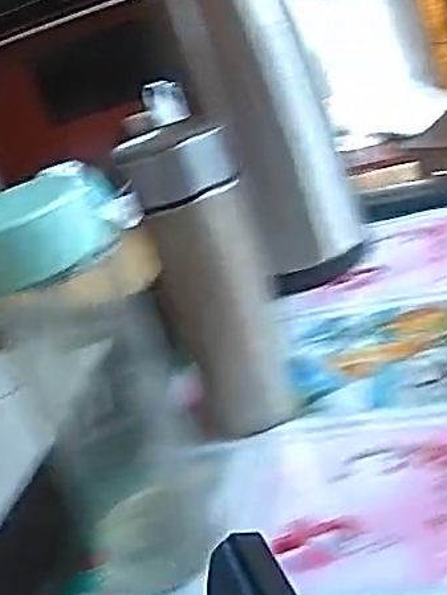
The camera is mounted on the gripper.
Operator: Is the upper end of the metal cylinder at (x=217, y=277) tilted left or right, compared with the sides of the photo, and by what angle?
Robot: left by 17°
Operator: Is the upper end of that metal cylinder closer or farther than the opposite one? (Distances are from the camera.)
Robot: closer
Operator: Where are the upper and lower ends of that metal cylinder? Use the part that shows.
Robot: (x=169, y=125) and (x=261, y=431)
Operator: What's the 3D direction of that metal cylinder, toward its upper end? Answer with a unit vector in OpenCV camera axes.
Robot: [-0.26, -0.88, -0.40]
